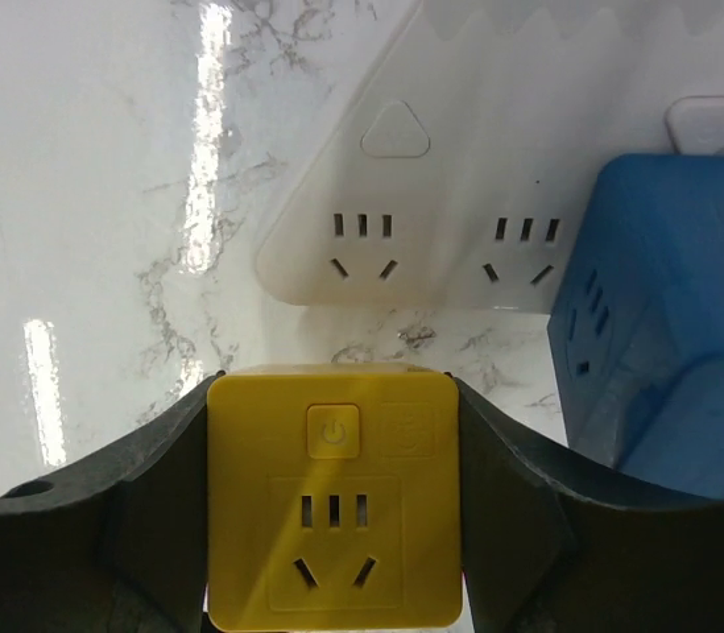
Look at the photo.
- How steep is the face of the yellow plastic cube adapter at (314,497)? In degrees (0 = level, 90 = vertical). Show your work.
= Normal (right, down, forward): (0.03, -0.16, -0.99)
Up: (-0.10, 0.51, -0.86)
Result: 41°.
